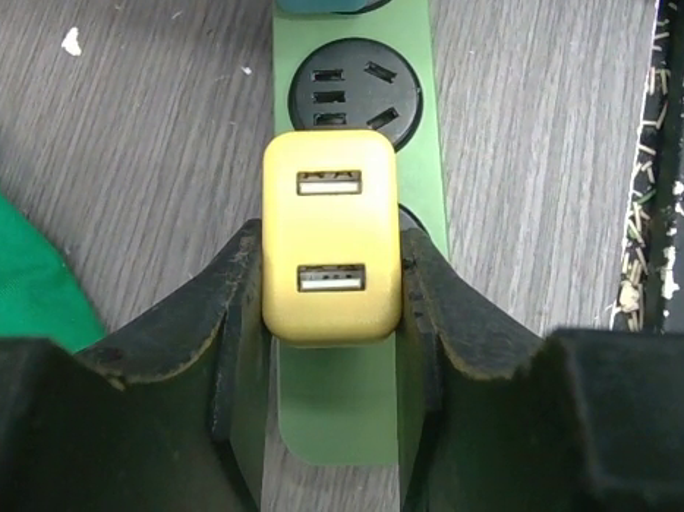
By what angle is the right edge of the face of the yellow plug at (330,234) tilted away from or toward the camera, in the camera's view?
Toward the camera by 1°
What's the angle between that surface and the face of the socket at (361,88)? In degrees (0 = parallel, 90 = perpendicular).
2°
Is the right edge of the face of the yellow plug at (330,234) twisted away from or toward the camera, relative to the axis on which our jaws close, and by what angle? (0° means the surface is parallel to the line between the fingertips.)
0°
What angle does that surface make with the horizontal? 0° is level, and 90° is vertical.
5°
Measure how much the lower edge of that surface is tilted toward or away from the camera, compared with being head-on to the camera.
Toward the camera by 5°
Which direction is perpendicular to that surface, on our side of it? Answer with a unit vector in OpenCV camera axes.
x=0.00, y=-0.05, z=-1.00
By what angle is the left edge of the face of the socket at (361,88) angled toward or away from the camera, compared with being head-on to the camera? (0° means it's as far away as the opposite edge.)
0°
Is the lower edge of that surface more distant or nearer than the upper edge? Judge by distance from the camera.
Nearer
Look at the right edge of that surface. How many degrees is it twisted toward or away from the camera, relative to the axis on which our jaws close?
Toward the camera by 2°
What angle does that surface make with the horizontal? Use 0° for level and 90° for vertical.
3°
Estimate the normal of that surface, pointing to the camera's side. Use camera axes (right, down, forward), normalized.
x=-0.03, y=-0.08, z=-1.00
